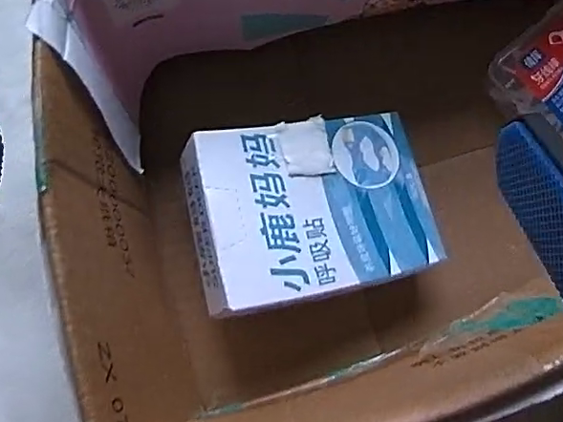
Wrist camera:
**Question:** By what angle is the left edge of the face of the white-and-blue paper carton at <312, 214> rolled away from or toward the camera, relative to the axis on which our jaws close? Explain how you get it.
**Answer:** Normal (right, down, forward): [0.31, -0.29, -0.91]
Line between the fingertips: [1.00, -0.01, 0.07]
Result: 15 degrees toward the camera.

